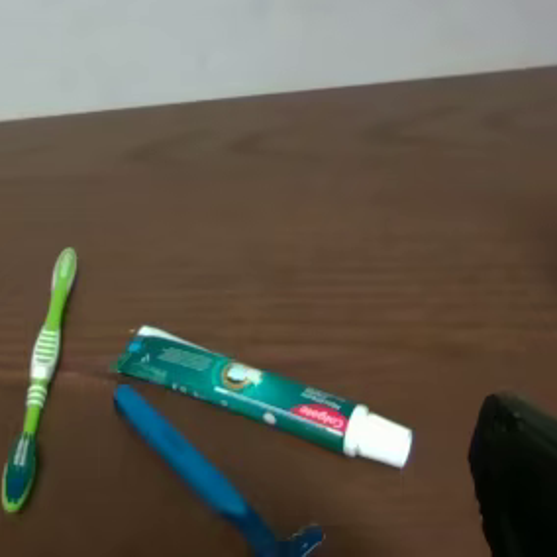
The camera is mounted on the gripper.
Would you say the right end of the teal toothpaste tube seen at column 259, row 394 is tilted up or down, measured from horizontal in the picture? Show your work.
Ends: right column 409, row 450; left column 123, row 343
Result: down

